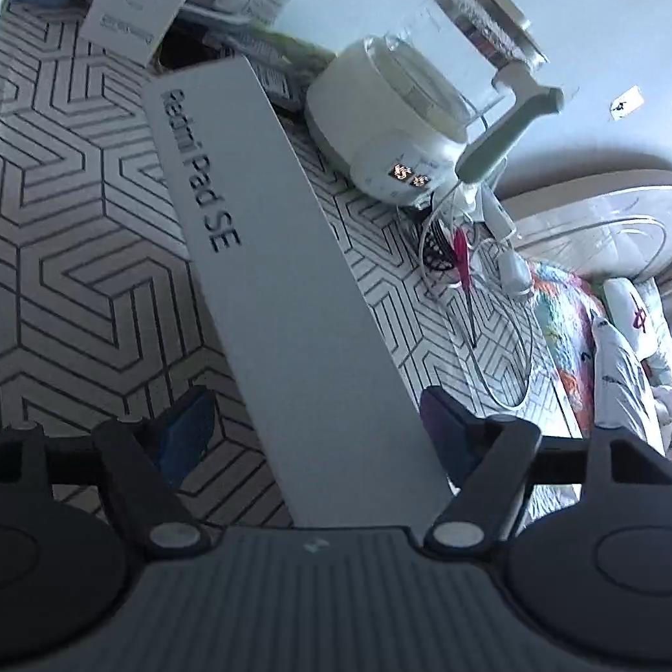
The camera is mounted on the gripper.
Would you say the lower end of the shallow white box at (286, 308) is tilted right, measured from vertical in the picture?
yep

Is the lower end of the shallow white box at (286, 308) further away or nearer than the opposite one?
nearer

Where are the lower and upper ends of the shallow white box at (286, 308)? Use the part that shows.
(390, 547) and (189, 65)

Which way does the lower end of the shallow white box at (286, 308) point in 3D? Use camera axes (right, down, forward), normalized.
x=0.40, y=0.90, z=-0.17

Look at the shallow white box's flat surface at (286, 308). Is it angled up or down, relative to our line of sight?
up

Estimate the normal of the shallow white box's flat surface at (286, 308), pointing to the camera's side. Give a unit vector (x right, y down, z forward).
x=0.12, y=-0.24, z=-0.96

